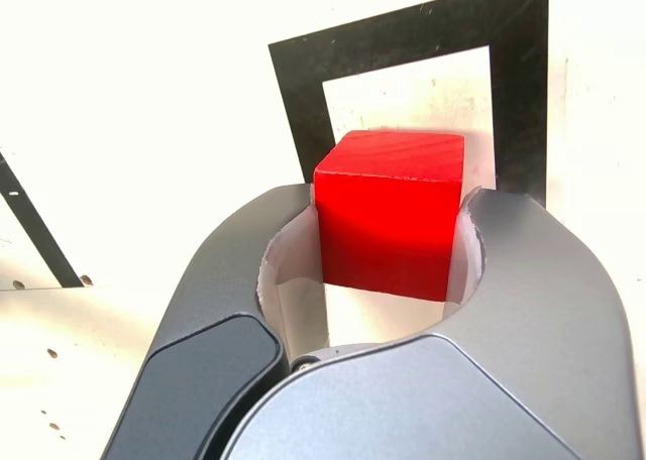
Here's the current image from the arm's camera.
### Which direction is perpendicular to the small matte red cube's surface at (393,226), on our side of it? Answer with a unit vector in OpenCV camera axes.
[-0.26, 0.37, -0.89]

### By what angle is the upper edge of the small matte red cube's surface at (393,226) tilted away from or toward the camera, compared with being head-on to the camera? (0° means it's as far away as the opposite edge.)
21° toward the camera.

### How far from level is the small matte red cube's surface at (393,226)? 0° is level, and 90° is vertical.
8°.

